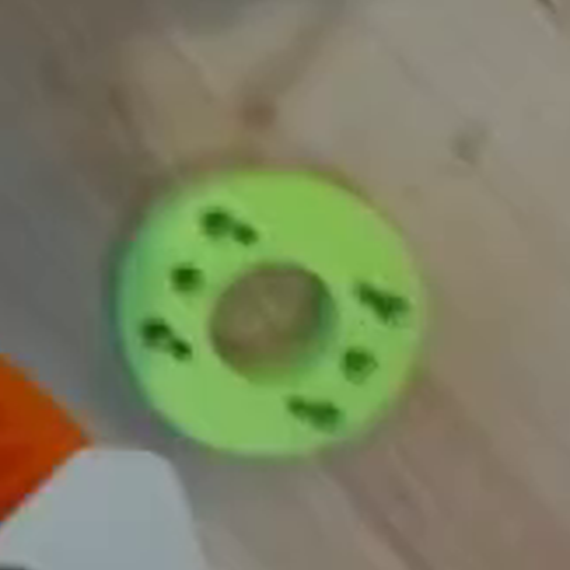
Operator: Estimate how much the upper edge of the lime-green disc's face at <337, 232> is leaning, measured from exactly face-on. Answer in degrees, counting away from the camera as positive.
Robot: -15
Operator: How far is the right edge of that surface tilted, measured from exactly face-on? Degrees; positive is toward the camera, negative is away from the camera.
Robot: -18
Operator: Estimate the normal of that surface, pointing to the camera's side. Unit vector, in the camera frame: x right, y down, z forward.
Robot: [0.26, 0.28, -0.92]
